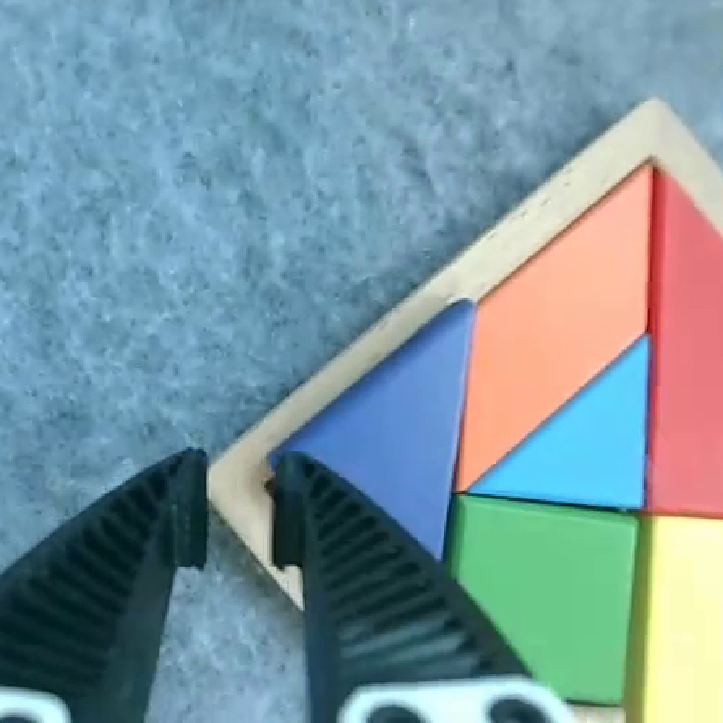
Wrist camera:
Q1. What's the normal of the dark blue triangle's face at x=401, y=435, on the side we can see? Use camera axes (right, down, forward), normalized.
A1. x=0.09, y=-0.03, z=-1.00

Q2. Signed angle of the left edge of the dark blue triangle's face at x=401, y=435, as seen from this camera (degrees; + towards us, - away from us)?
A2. 8

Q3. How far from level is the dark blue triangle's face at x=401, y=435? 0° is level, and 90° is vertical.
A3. 7 degrees

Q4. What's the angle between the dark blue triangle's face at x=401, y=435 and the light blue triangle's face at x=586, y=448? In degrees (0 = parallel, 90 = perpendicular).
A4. 5 degrees

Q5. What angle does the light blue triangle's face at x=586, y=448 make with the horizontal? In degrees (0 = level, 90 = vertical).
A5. 3 degrees

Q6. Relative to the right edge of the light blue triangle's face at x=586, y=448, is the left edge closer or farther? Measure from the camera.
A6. closer

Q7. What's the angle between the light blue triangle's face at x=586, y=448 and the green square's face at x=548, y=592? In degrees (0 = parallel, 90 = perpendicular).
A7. 3 degrees

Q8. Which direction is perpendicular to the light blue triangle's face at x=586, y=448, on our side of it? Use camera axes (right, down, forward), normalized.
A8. x=0.17, y=-0.07, z=-0.98

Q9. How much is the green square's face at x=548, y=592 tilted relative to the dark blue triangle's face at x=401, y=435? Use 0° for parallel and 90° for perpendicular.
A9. 6 degrees

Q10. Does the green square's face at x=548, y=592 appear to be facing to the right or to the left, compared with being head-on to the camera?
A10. to the right

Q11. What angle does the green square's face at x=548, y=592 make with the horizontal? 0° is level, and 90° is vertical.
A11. 2 degrees

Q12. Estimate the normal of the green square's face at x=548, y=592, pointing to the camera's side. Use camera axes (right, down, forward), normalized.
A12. x=0.18, y=-0.01, z=-0.98

